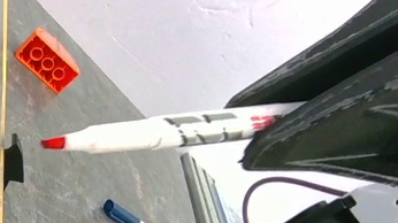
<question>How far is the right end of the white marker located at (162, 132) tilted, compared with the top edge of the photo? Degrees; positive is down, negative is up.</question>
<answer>-7</answer>
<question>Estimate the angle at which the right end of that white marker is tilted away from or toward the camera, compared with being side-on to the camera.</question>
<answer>32 deg away.</answer>
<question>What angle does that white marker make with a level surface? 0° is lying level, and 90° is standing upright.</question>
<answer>38 deg.</answer>
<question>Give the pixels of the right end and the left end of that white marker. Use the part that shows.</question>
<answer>(302, 115) and (42, 146)</answer>
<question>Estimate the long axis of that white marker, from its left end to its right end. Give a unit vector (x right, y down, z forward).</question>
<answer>(0.82, -0.06, 0.56)</answer>
